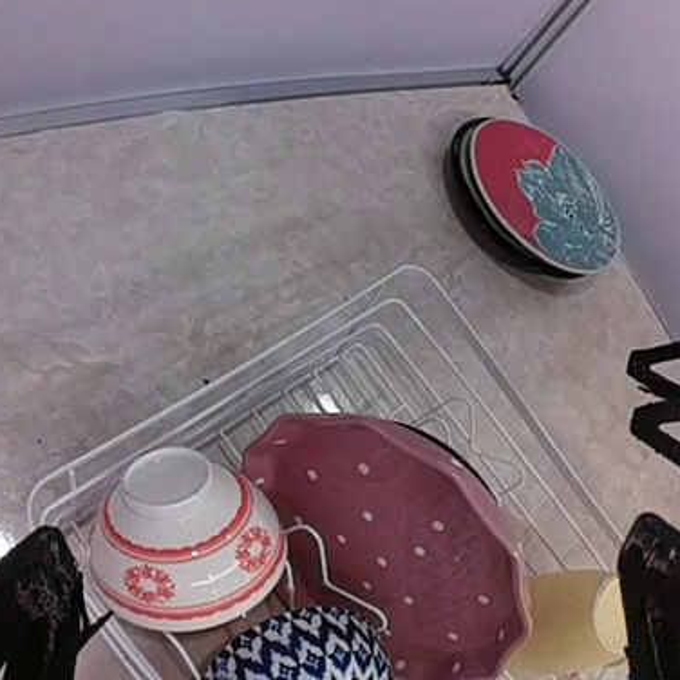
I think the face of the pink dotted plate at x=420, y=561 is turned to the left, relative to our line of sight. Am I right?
yes

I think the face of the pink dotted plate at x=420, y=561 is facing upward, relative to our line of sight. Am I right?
no

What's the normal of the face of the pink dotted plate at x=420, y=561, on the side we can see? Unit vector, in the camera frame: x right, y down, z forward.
[-0.53, 0.36, -0.77]

